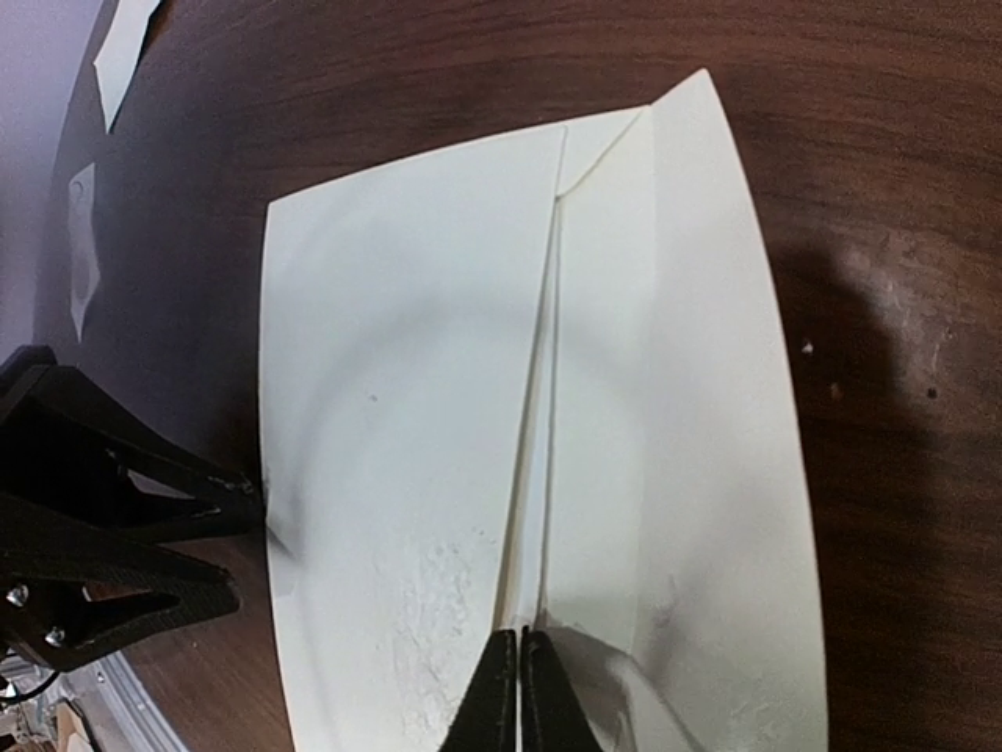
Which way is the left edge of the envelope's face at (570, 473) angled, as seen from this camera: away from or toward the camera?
away
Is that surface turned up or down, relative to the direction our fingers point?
up
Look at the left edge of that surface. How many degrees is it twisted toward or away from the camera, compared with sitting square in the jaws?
away by 32°
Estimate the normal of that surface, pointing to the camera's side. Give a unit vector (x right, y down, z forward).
[-0.55, 0.00, -0.83]
